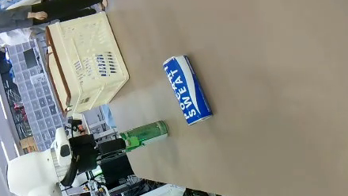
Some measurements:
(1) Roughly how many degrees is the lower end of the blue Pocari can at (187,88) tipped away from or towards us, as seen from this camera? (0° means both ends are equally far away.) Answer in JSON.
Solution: {"direction": "towards", "degrees": 11}
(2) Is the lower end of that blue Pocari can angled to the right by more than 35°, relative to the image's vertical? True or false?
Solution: False
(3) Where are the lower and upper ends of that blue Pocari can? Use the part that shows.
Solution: (199,120) and (173,56)
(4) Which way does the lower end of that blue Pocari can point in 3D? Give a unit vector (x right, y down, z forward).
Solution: x=0.36, y=0.91, z=-0.18
